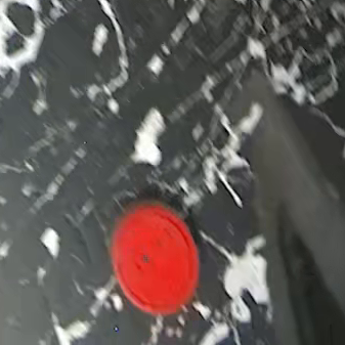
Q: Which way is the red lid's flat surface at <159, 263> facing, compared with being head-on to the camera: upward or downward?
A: Downward
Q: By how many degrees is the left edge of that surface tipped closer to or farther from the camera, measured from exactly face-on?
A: 7° closer to the camera
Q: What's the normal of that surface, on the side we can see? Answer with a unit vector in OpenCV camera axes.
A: [0.14, 0.18, -0.97]
